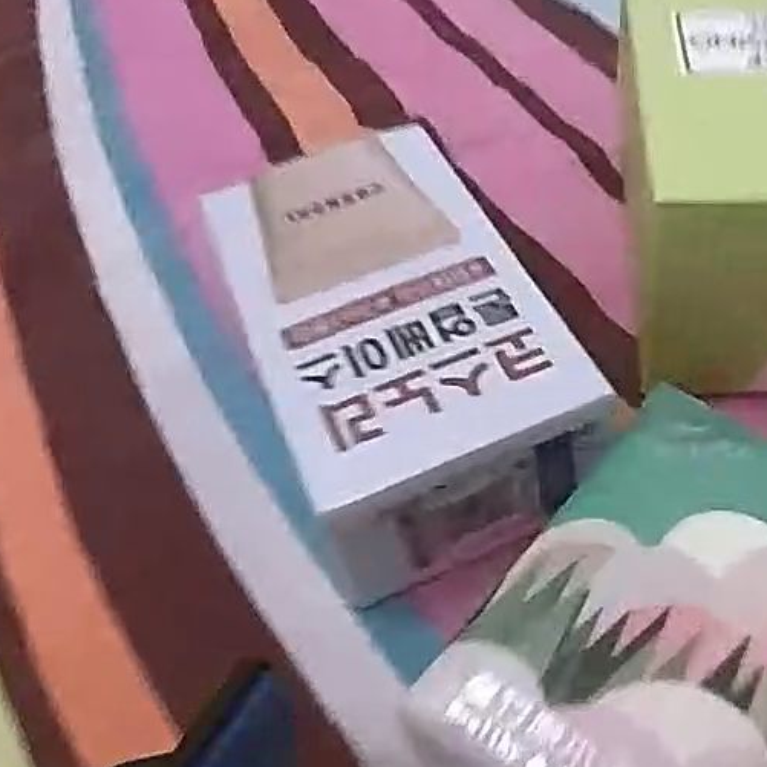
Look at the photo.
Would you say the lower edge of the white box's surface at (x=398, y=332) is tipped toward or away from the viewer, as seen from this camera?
Toward.
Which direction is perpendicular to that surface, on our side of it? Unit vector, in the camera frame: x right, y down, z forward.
(-0.13, -0.63, -0.77)
